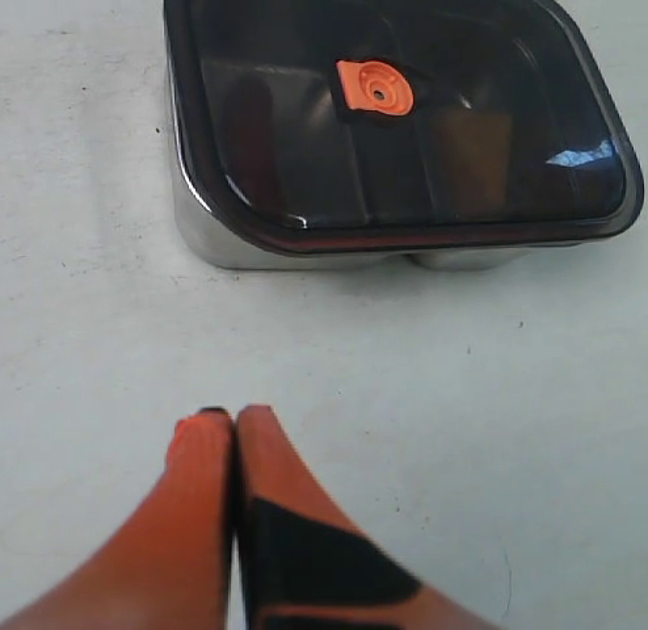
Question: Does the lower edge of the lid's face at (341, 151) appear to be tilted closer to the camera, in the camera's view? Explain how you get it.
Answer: Normal (right, down, forward): [0.42, -0.34, -0.84]
Result: yes

